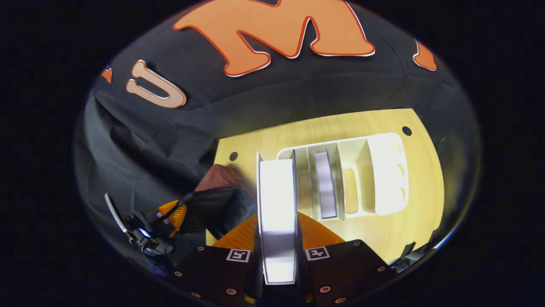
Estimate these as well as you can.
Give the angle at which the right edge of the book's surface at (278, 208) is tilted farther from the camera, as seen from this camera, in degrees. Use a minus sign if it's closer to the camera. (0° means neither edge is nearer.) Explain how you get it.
Normal (right, down, forward): x=-0.12, y=-0.30, z=-0.95
Result: -4
